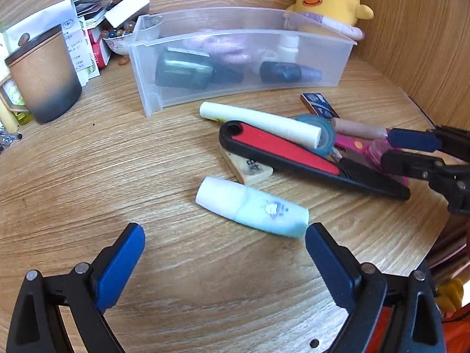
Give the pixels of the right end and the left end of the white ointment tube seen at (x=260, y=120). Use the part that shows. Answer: (x=320, y=138) and (x=200, y=106)
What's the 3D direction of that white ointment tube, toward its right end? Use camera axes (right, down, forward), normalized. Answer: (0.81, 0.36, -0.46)
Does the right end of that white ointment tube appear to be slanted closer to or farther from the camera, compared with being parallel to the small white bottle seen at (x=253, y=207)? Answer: closer to the camera
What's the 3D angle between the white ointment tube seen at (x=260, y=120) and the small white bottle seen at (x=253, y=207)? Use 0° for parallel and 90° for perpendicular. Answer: 16°
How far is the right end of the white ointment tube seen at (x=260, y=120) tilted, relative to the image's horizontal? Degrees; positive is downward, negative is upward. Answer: 15
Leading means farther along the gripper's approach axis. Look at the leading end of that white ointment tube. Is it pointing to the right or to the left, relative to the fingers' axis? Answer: to the left
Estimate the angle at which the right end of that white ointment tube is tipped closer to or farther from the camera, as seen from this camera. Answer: 28° closer to the camera
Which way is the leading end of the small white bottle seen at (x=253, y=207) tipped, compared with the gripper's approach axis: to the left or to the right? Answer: to the left
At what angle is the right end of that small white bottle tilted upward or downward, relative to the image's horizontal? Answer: 20° downward
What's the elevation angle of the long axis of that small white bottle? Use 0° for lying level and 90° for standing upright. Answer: 1°
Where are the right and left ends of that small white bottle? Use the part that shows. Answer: (x=307, y=227) and (x=199, y=187)
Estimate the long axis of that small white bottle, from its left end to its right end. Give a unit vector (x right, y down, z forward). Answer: (0.92, 0.33, -0.19)
